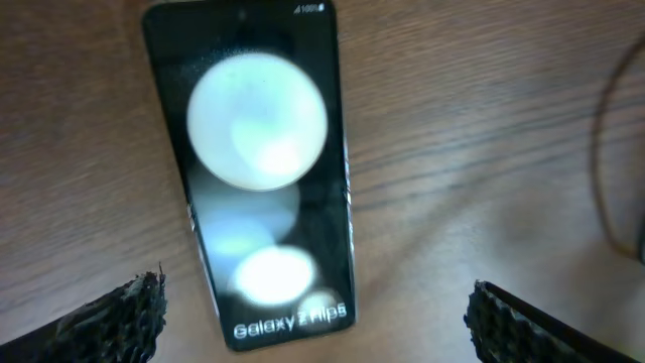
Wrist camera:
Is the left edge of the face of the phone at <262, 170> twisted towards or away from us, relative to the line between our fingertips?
towards
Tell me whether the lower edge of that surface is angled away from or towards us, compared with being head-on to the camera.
away
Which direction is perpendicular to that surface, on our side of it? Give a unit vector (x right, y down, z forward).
[0.19, 0.32, -0.93]
